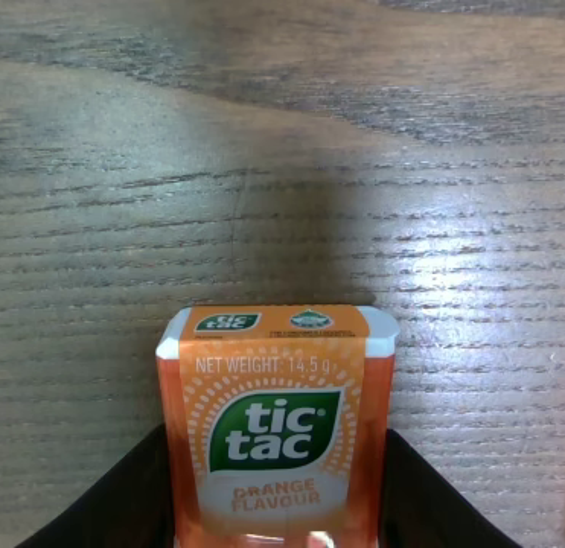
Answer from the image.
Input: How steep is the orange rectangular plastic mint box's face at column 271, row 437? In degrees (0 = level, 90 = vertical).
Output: 2 degrees
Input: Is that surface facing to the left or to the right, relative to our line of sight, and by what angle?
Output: 1 degree to the right
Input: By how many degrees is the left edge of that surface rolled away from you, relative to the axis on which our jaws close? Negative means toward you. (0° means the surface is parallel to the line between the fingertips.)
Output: -4
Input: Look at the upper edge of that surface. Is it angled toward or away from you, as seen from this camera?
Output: toward me
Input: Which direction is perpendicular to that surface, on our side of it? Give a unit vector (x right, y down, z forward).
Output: (0.03, 0.24, -0.97)
